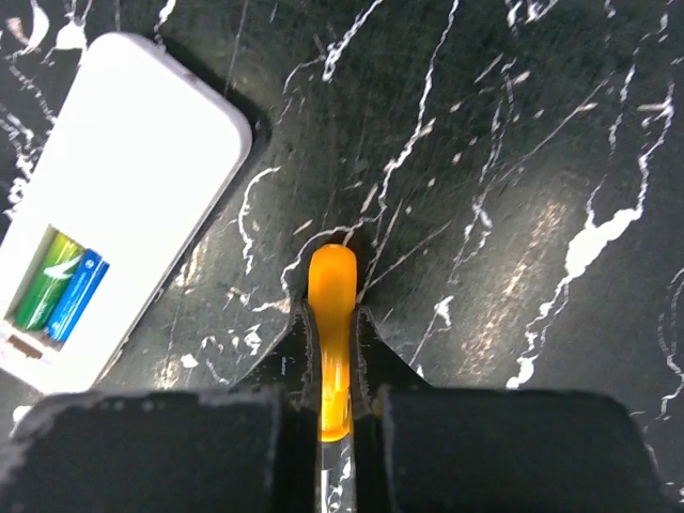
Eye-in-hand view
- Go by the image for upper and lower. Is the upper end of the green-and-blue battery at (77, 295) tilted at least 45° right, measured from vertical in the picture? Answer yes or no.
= No
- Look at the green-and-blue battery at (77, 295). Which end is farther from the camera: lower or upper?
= Lower
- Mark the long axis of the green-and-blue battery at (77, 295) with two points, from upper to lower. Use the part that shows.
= (99, 253) and (53, 339)
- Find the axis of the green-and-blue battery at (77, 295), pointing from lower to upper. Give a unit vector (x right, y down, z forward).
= (0.60, -0.71, -0.36)
